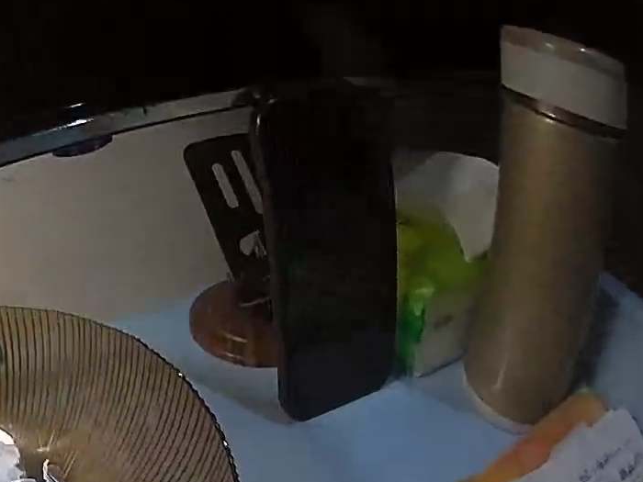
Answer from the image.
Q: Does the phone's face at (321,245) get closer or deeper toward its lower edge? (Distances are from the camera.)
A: deeper
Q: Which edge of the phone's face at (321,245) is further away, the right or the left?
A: right
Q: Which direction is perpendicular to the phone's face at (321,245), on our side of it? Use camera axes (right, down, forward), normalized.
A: [0.58, 0.26, -0.77]
